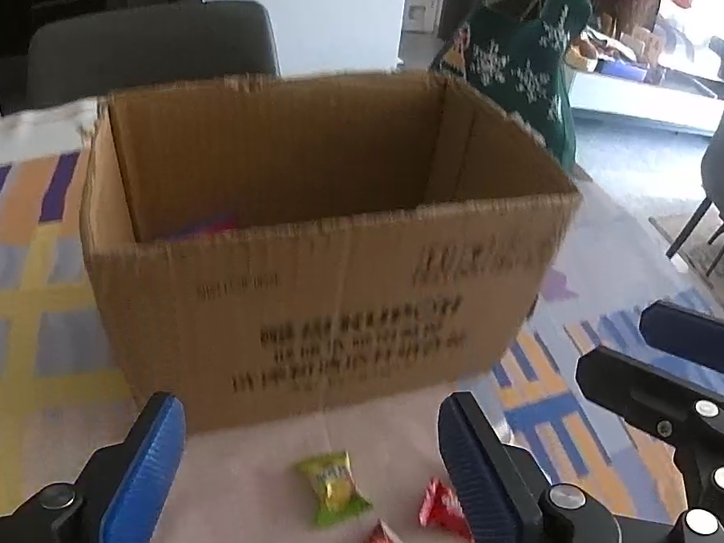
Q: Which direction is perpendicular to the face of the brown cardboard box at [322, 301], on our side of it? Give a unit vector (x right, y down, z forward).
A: x=0.32, y=0.70, z=-0.64
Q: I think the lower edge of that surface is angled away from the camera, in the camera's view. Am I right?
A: Yes
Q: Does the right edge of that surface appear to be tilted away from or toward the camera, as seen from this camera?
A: Away from the camera
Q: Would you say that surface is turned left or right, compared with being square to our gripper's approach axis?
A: Right
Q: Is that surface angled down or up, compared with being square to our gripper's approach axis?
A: Down
